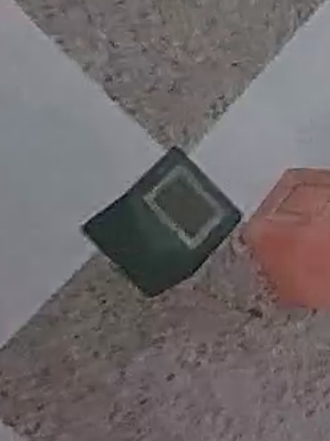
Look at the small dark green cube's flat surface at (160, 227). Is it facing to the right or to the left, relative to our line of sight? to the right
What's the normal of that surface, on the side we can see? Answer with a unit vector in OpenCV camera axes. [0.17, 0.07, -0.98]
